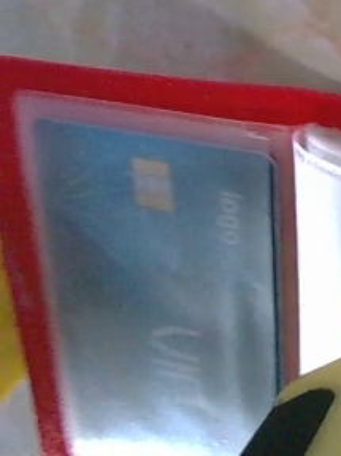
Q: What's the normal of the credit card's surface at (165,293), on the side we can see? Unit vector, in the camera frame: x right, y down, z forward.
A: (-0.62, 0.43, -0.65)
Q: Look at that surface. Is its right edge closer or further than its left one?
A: closer
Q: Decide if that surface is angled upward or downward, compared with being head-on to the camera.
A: down
